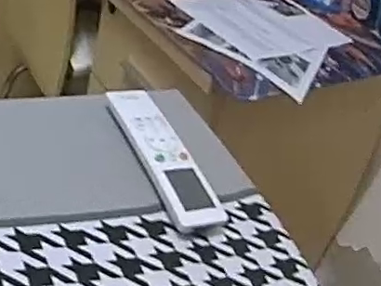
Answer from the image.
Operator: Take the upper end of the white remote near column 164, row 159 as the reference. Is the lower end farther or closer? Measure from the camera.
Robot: Closer
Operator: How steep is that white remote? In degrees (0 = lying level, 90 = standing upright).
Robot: 1°
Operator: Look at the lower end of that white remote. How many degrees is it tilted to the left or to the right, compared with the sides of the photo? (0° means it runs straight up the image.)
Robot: 27° right
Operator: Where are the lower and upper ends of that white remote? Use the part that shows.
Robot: column 201, row 238 and column 122, row 81
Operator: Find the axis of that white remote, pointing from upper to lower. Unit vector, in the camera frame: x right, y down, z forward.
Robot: x=0.41, y=0.59, z=-0.70
